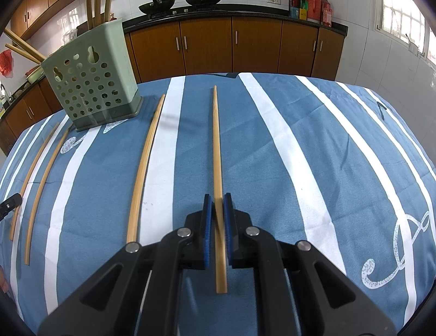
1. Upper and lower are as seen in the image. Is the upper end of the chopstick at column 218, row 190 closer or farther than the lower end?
Farther.
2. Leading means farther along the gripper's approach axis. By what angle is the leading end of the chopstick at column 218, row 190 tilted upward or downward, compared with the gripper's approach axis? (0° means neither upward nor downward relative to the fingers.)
Upward by 35 degrees.
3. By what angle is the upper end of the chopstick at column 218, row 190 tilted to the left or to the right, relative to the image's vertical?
To the left by 2 degrees.
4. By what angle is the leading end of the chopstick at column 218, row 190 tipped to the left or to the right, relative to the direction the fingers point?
To the left by 2 degrees.
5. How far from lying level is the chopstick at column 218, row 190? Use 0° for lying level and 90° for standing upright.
0 degrees.
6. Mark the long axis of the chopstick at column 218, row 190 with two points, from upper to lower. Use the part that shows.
column 214, row 85 and column 221, row 293
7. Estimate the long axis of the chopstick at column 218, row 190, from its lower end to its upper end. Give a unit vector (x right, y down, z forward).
x=-0.03, y=-0.80, z=0.60
